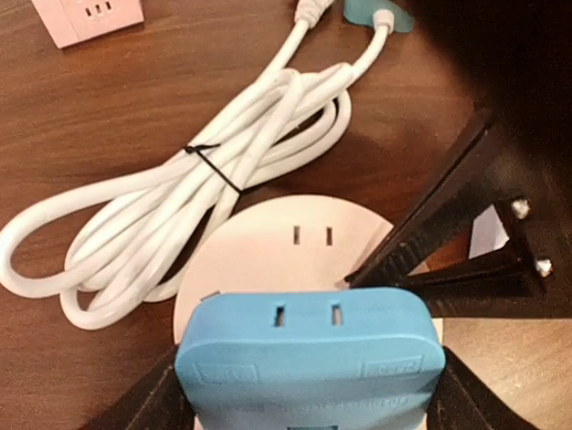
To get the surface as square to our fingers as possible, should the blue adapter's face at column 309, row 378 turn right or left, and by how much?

Turn it 2 degrees left.

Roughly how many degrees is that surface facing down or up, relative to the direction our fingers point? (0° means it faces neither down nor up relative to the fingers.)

9 degrees up.

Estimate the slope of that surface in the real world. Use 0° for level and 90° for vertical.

37 degrees.

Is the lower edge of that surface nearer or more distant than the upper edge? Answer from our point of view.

More distant.

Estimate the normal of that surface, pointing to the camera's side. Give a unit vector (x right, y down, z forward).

x=-0.02, y=0.36, z=-0.93

